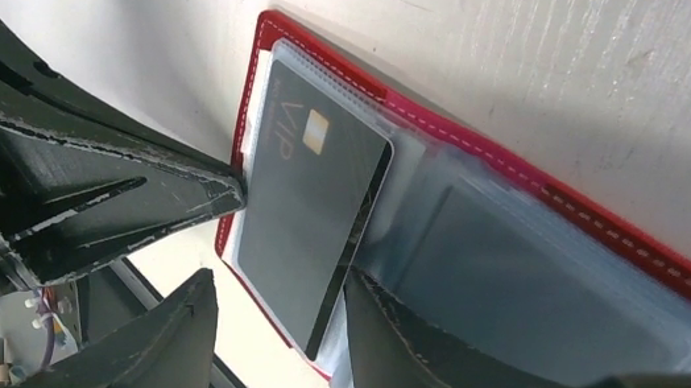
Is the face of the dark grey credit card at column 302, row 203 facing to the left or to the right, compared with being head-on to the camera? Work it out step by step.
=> Normal (right, down, forward): [-0.69, 0.20, -0.70]
Result: to the left
